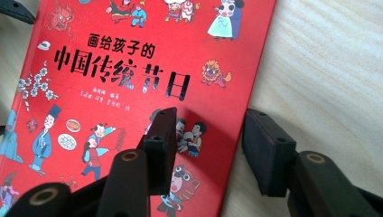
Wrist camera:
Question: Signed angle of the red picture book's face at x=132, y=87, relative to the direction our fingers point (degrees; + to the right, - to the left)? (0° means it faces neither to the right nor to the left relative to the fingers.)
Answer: -17

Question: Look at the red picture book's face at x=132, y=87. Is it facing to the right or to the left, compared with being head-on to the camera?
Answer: left

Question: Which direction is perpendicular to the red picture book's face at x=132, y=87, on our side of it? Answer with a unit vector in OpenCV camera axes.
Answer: (-0.26, -0.07, -0.96)

